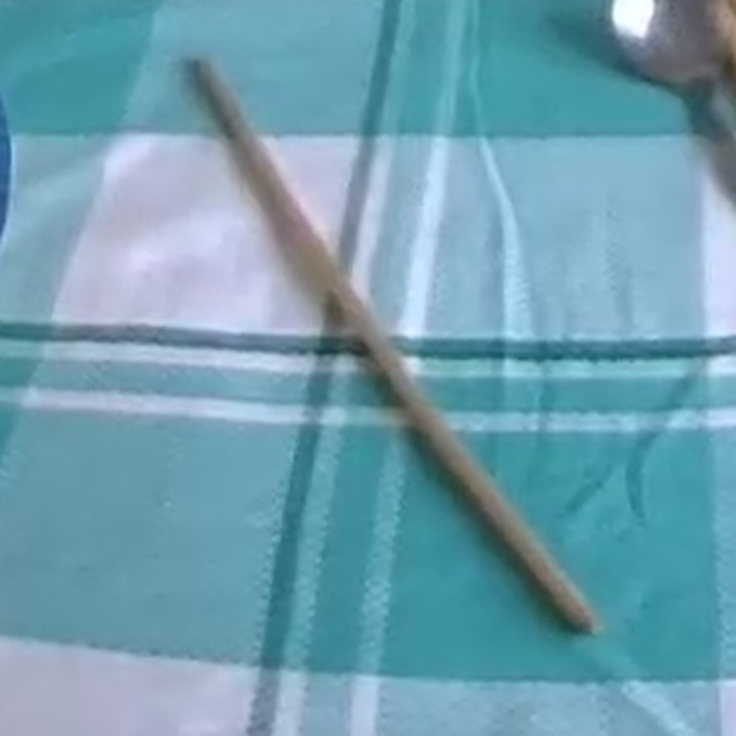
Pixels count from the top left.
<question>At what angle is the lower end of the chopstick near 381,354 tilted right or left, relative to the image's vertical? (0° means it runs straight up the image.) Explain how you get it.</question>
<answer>Ends: lower 590,634; upper 190,59
Result: 35° right.</answer>
